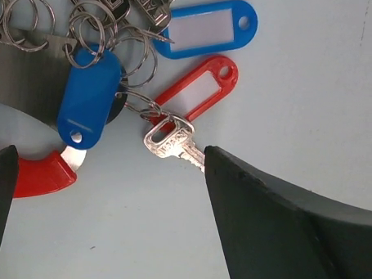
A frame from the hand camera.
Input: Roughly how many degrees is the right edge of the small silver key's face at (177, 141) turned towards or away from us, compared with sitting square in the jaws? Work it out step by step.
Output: Normal (right, down, forward): [0.37, 0.47, -0.80]
Line between the fingertips: [0.98, -0.01, 0.22]
Result: Away from us by 11°.
